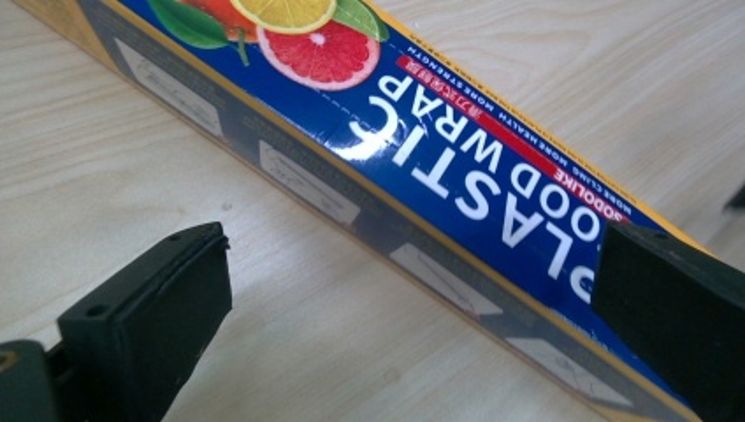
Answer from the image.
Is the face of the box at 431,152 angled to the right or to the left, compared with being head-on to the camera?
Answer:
to the right
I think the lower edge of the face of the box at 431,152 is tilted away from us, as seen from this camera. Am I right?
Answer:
no
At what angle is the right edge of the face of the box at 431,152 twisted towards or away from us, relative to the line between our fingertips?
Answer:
away from us by 13 degrees
